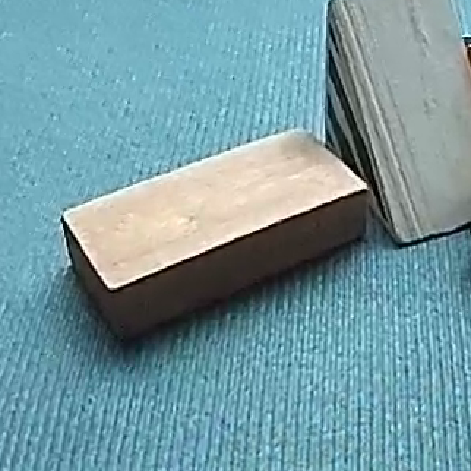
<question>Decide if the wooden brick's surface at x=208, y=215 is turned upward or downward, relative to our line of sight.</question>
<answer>upward</answer>
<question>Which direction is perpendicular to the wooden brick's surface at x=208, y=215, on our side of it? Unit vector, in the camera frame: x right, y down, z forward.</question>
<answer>(-0.05, -0.74, -0.67)</answer>
